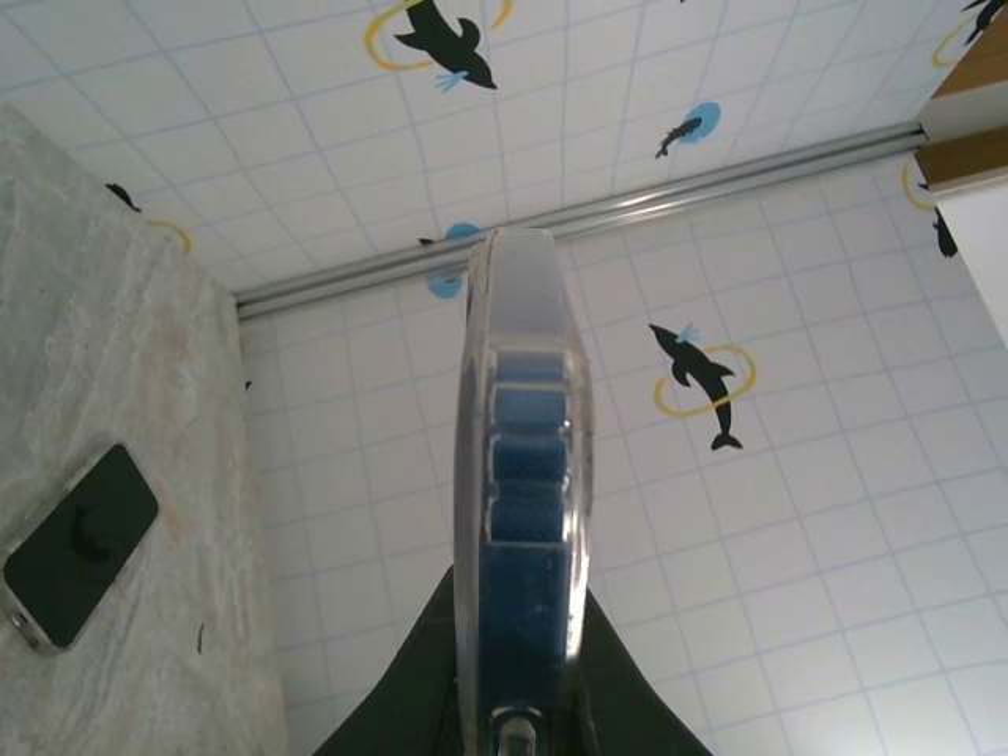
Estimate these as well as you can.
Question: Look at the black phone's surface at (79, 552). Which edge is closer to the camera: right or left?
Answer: Left

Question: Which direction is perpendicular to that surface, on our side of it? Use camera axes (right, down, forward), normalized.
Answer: x=0.97, y=-0.25, z=-0.02

